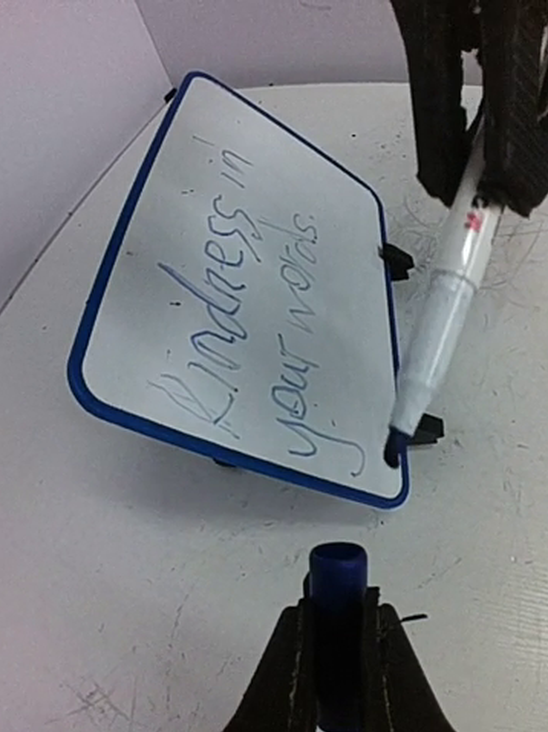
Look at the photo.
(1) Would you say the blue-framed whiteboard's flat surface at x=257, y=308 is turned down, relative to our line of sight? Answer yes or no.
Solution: No
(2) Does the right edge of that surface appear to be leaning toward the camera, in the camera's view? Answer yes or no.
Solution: No
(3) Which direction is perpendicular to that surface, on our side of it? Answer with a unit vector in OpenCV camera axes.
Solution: [0.62, -0.39, -0.69]
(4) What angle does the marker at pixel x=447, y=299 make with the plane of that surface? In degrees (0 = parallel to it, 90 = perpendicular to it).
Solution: 34 deg
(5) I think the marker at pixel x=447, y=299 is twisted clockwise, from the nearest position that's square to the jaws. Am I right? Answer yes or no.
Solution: Yes
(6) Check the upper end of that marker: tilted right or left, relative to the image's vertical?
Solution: Right
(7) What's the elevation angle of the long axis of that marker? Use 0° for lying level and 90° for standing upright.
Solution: 22 deg
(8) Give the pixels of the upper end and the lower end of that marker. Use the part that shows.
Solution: x=498, y=130 and x=391, y=466
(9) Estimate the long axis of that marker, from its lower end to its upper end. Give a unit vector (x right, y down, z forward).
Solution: [0.34, -0.94, 0.01]
